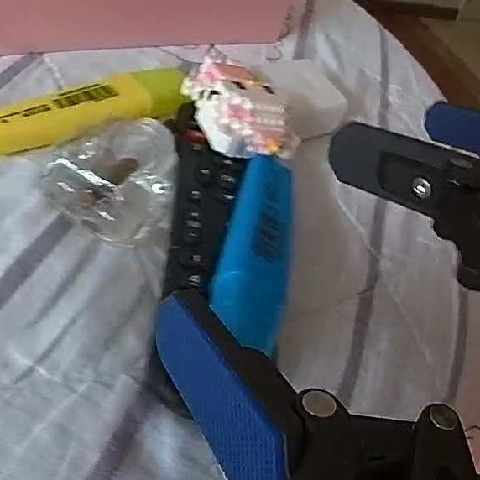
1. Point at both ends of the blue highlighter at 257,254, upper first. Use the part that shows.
269,156 and 237,351
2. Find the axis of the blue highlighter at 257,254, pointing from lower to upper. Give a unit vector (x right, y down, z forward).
[0.12, -0.64, 0.75]
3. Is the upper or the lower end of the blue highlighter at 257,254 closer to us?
lower
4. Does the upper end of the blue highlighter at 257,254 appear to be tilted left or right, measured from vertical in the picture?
right
